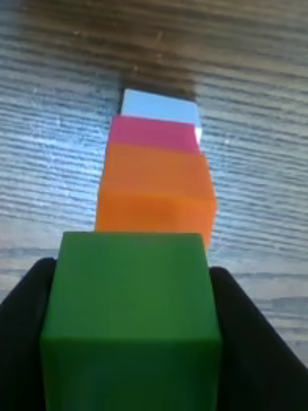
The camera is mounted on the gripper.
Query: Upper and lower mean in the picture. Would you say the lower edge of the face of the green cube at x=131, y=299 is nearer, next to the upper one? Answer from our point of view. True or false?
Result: true
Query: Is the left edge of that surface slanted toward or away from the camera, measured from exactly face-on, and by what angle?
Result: 2 deg toward the camera
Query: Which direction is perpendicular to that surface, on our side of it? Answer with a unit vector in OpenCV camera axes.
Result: x=0.05, y=-0.77, z=-0.64
